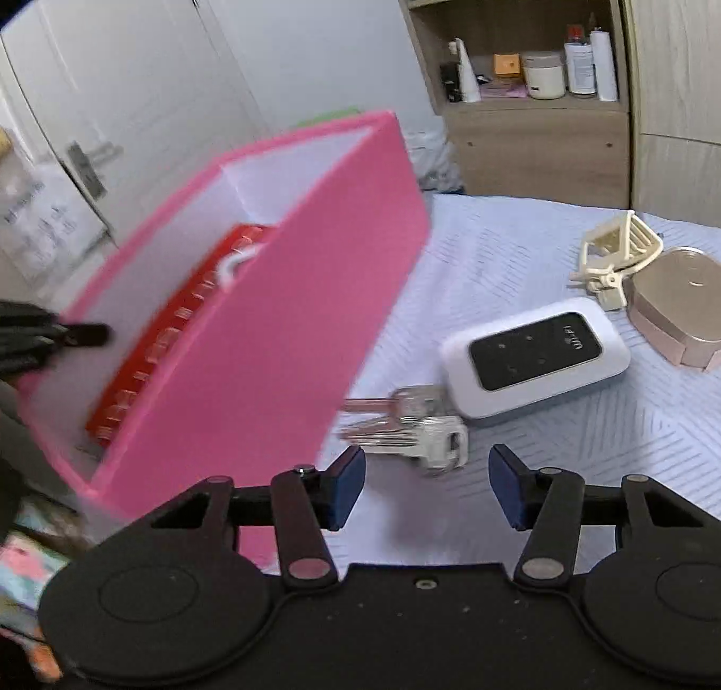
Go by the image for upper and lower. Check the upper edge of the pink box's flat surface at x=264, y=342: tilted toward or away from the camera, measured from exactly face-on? toward
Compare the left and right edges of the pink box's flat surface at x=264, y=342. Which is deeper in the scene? right
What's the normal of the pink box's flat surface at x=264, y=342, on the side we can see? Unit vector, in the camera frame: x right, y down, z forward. x=0.85, y=0.12, z=-0.51
